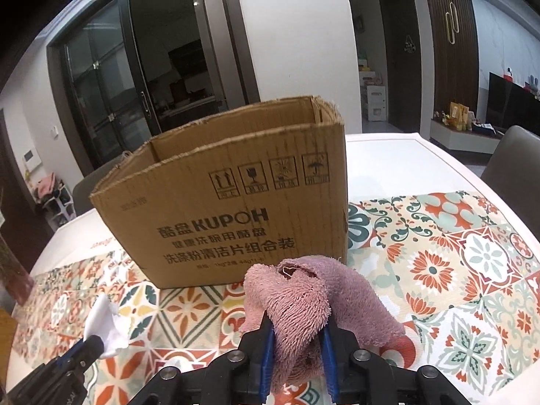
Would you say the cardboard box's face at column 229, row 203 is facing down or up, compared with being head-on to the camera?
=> Down.
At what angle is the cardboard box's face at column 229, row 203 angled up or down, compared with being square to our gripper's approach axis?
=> Down by 33 deg.
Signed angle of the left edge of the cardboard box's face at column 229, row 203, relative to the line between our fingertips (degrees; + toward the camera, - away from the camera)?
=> 2
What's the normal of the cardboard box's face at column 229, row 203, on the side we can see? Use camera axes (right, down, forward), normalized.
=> x=-0.05, y=0.58, z=-0.81
